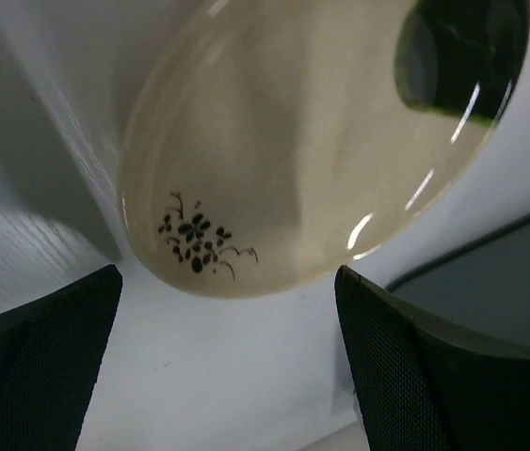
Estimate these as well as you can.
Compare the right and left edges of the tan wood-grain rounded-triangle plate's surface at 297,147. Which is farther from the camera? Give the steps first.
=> Normal (right, down, forward): [0.42, 0.70, -0.58]
Result: The right edge
